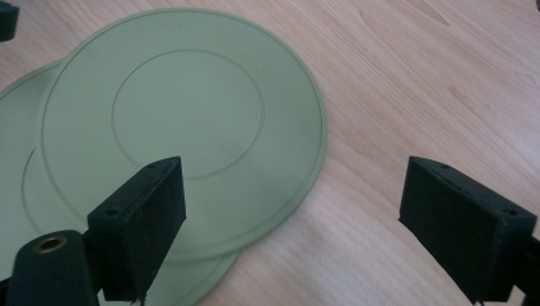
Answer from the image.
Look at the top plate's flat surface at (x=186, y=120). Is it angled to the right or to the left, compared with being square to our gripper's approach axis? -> to the right
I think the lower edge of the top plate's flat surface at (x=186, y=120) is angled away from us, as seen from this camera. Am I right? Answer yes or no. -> no
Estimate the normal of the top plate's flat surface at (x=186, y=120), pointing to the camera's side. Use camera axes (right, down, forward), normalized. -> [0.12, -0.35, -0.93]
